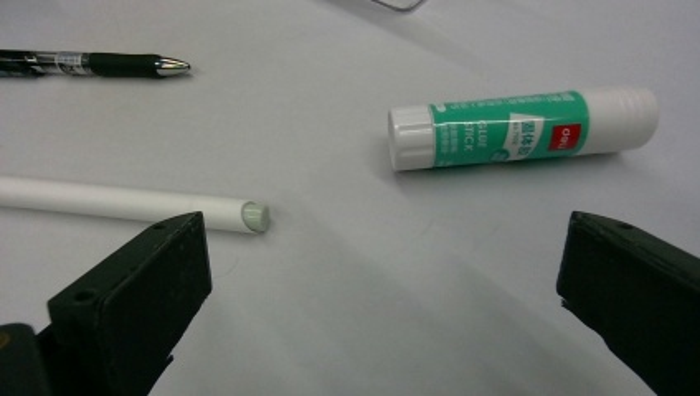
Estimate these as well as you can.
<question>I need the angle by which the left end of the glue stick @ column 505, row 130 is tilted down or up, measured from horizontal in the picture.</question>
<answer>Down by 6 degrees.</answer>
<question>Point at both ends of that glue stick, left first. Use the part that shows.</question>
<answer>column 389, row 141 and column 658, row 115</answer>
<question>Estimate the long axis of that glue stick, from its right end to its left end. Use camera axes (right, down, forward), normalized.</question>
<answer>x=-1.00, y=0.09, z=0.03</answer>
